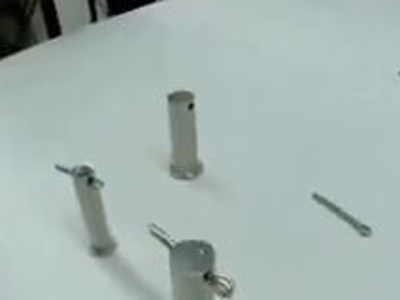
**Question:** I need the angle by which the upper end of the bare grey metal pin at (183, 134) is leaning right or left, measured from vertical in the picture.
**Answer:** Left by 4 degrees

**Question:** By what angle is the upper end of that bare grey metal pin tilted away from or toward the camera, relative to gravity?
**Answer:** 0 degrees

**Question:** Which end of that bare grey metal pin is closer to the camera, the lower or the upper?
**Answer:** Upper

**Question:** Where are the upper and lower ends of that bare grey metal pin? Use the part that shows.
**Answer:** (180, 91) and (185, 178)

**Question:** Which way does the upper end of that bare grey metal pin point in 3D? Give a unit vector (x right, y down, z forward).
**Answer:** [-0.03, -0.83, -0.56]

